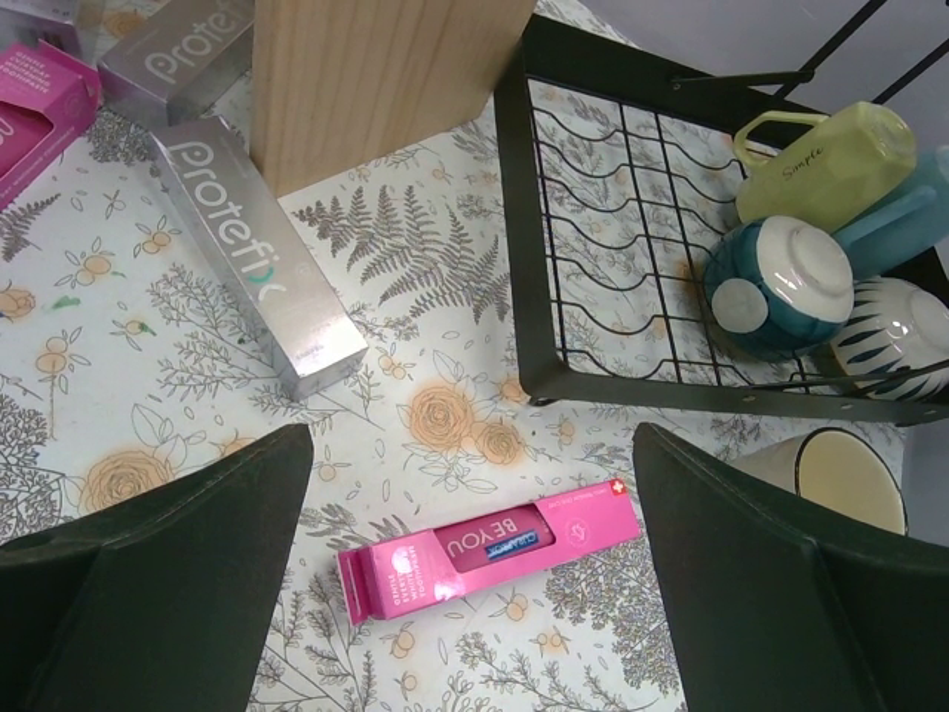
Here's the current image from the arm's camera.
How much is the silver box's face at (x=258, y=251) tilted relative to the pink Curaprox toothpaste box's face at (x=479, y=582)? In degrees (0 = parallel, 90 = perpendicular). 1 degree
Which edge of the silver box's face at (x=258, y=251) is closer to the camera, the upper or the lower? the lower edge
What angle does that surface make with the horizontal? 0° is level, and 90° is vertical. 1 degree
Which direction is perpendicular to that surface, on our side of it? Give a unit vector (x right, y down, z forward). [0.34, -0.37, -0.86]
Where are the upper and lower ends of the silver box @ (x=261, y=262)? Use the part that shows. (x=175, y=123) and (x=335, y=383)
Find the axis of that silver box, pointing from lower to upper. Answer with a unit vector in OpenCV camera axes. [-0.55, -0.83, 0.14]
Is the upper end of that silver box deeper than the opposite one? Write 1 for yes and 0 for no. 1
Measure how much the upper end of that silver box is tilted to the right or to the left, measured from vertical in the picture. 32 degrees to the left
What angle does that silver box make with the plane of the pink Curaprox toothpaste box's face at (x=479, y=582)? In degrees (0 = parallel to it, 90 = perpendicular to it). 0 degrees
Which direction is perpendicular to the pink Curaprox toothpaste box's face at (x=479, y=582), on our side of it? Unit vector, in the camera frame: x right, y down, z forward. [0.35, -0.37, -0.86]
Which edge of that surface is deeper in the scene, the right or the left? the right edge
